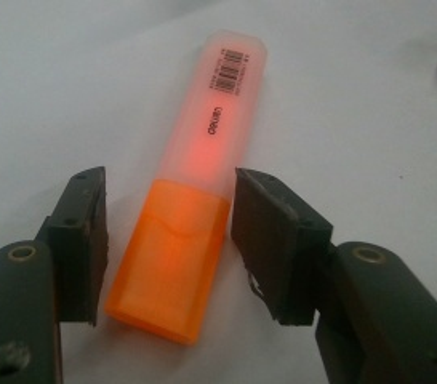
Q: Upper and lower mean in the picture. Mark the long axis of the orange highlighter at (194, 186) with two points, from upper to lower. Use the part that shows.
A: (241, 34) and (148, 330)
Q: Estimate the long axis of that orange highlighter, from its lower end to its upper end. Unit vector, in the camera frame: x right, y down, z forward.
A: [0.21, -0.81, 0.55]
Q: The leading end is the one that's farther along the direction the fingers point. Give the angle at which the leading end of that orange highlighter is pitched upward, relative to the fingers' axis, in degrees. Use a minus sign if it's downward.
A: 42
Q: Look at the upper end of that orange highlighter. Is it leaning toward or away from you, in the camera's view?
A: Away from me.
